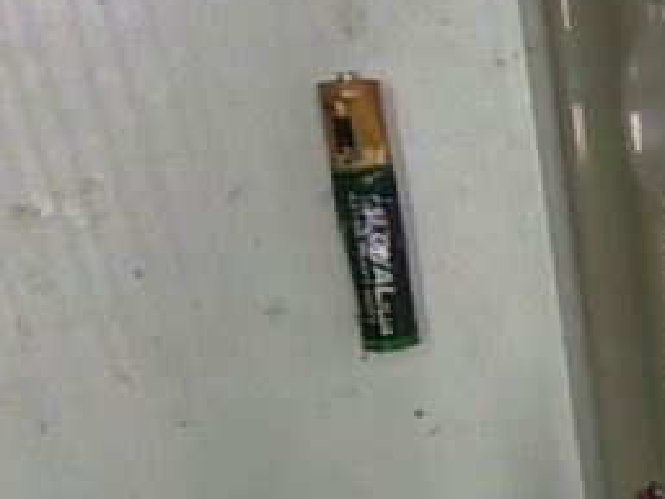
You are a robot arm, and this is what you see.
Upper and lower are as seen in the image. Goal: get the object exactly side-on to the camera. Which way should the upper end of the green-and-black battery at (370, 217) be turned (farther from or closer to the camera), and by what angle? Turn it farther from the camera by 3°.
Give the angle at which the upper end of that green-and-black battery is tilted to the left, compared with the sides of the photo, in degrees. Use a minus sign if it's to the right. 11
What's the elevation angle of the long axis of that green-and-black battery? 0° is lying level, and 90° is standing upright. 1°.
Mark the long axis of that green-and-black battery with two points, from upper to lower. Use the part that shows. (344, 75) and (396, 349)
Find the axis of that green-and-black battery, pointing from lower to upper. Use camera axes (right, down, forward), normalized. [-0.17, -0.98, -0.08]
